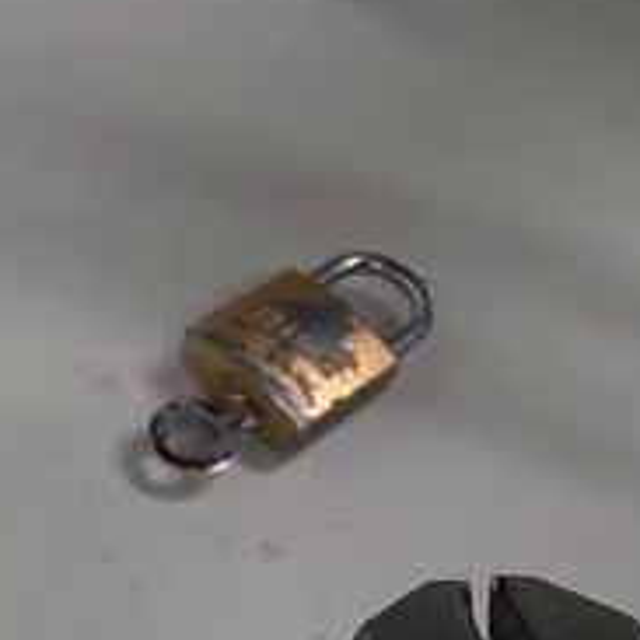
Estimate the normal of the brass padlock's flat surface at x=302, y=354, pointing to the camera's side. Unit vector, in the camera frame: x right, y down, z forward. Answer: (0.25, -0.62, -0.74)
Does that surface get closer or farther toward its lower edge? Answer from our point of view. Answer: closer
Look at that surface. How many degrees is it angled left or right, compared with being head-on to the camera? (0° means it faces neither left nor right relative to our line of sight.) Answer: right by 18 deg
